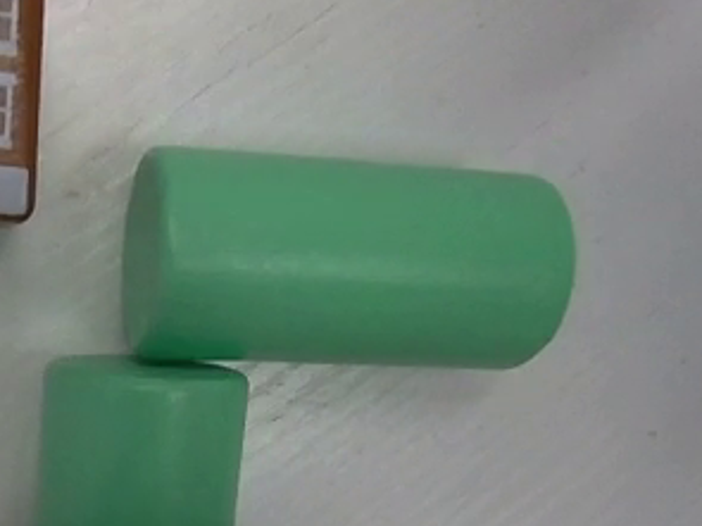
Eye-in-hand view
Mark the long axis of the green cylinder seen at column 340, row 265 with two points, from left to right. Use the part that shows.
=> column 125, row 249 and column 572, row 283
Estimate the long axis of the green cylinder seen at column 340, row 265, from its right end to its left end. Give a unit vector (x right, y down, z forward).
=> (-0.92, -0.09, -0.39)
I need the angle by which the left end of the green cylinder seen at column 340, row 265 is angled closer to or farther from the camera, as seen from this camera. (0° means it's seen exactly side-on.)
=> Closer by 24 degrees.
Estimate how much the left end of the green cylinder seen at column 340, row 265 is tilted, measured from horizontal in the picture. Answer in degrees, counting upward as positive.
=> 4
